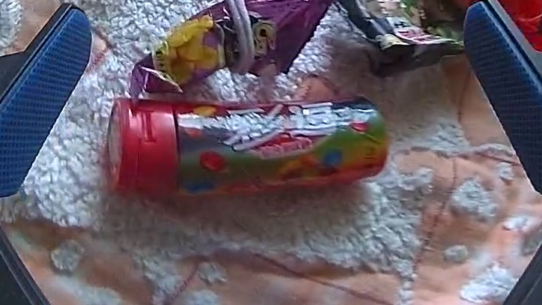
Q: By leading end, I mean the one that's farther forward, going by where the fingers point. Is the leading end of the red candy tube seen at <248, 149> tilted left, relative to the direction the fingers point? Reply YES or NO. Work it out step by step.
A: Ends: right <387, 136>; left <108, 147>
Axis, left to right (right, down, forward): x=0.94, y=-0.06, z=0.35
Fingers: x=-0.01, y=-0.75, z=0.66
Result: NO
